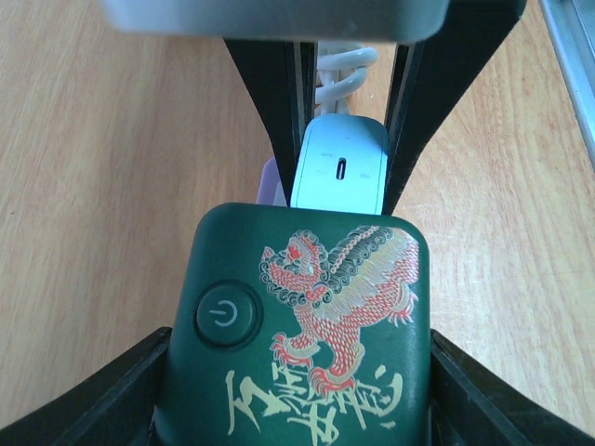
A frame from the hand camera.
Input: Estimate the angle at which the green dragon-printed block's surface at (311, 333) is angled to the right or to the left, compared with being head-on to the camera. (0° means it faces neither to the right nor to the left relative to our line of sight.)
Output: 0 degrees
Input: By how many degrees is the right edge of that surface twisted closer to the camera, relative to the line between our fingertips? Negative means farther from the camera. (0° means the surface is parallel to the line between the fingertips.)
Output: 2
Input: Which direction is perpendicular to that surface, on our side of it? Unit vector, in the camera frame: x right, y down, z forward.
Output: [-0.04, -0.33, -0.94]
